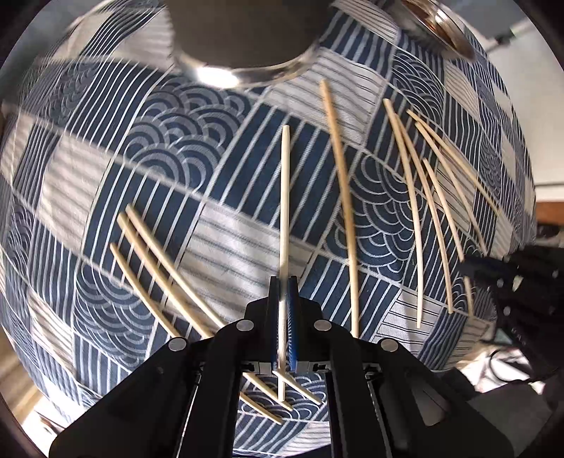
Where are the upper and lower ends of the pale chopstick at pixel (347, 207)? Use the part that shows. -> (322, 79) and (354, 338)
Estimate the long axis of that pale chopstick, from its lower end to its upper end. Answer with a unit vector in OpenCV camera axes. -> [-0.14, -0.99, -0.08]
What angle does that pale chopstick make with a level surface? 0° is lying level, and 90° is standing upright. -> 0 deg.
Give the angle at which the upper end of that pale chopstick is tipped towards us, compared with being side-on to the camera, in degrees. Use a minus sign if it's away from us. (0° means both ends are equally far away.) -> 2
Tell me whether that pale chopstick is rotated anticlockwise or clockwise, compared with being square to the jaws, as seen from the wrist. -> Anticlockwise.
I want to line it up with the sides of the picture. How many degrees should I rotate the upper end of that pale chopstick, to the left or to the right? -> Turn it right by 7 deg.
